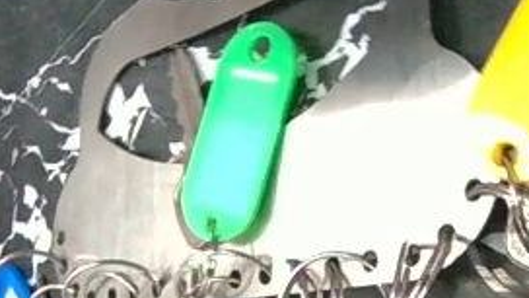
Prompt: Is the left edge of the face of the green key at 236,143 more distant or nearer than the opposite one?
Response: more distant

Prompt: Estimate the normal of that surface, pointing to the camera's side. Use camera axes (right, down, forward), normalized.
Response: (-0.60, -0.14, -0.79)

